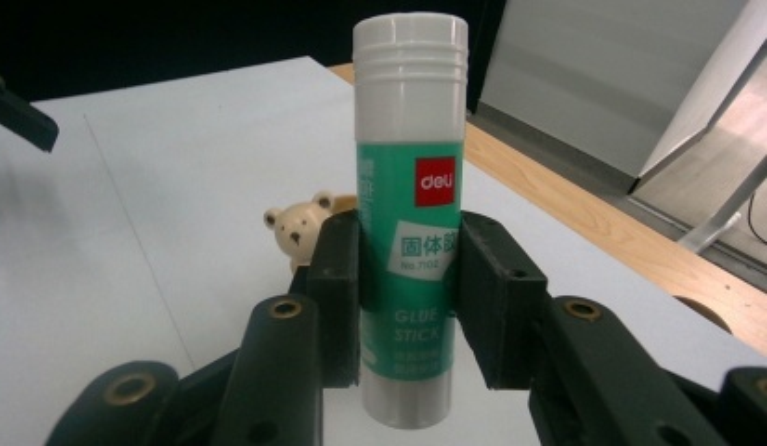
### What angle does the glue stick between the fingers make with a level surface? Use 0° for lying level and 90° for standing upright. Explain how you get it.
Ends: lower (x=405, y=427); upper (x=413, y=13)
Axis, upper to lower (right, down, forward): (-0.01, 0.98, 0.20)
Up: (0.09, -0.74, -0.67)
Result: 59°.

